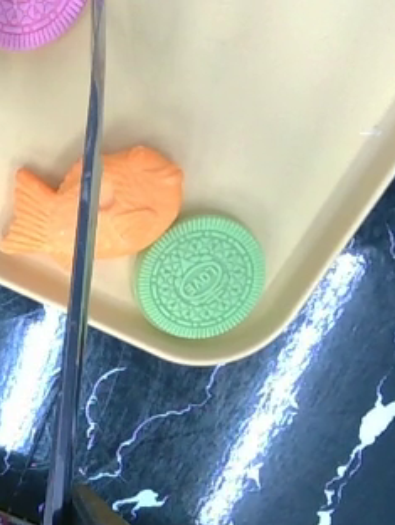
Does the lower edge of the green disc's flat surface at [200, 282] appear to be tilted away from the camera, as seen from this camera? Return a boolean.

True

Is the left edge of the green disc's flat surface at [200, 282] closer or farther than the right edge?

Closer.

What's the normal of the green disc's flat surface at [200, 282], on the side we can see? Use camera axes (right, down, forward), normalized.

(0.15, 0.25, -0.96)

